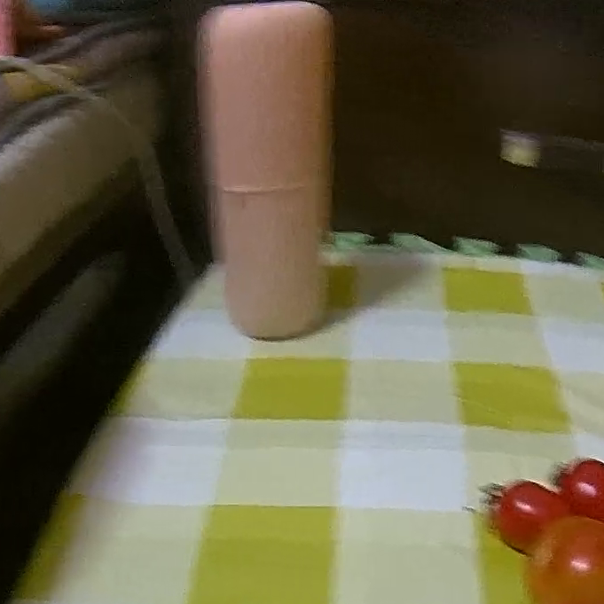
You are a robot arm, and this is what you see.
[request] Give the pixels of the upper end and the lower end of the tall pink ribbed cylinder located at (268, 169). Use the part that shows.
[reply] (271, 3) and (271, 340)
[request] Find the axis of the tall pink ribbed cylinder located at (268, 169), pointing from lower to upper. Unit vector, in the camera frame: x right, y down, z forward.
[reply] x=-0.01, y=-0.89, z=-0.46
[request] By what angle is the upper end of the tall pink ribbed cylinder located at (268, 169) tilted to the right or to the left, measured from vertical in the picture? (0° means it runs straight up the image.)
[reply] 0°
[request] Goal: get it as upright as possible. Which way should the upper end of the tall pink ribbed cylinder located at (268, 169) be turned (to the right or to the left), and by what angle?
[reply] Turn it left by 2°
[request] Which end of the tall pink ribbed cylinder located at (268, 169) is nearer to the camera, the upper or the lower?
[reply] Upper
